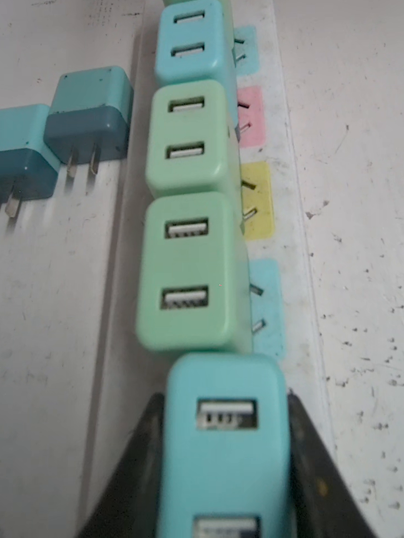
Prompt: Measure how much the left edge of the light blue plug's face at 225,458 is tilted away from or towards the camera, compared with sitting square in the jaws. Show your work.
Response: Normal (right, down, forward): (-0.12, -0.32, -0.94)
Line between the fingertips: (1.00, 0.00, -0.05)
Result: 4 deg away

